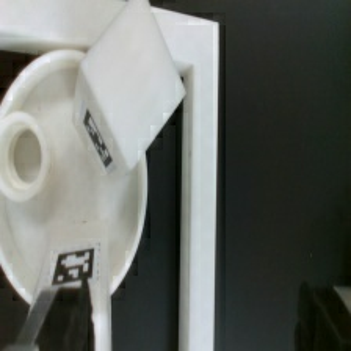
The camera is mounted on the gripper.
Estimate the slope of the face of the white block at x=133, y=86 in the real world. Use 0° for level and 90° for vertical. 1°
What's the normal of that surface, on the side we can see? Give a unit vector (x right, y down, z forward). (0.25, 0.05, -0.97)
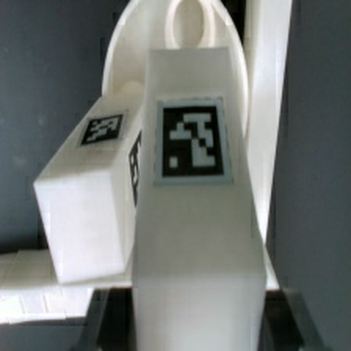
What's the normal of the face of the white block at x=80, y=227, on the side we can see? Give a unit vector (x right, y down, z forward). (0.05, 0.47, -0.88)
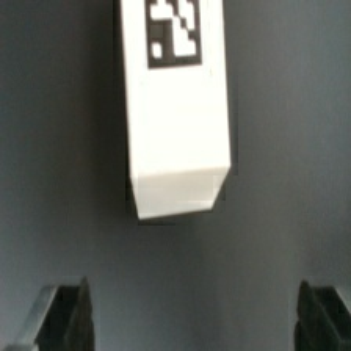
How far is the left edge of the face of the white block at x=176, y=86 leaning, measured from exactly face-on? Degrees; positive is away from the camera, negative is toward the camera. -4
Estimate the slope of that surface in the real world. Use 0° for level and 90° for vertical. 1°
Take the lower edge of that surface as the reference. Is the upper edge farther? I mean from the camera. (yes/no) yes
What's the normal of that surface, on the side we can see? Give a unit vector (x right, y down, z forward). (0.07, -0.09, -0.99)
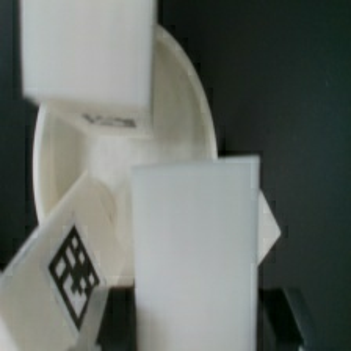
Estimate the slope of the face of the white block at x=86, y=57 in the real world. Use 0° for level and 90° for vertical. 4°
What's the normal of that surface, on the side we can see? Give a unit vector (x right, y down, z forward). (0.05, 0.19, -0.98)
